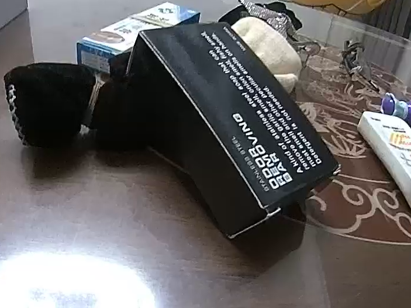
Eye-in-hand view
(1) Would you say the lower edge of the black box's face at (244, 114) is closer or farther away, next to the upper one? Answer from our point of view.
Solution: closer
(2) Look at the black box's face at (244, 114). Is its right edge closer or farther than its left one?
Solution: farther
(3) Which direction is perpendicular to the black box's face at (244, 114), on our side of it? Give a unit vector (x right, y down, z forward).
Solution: x=0.30, y=-0.51, z=-0.81
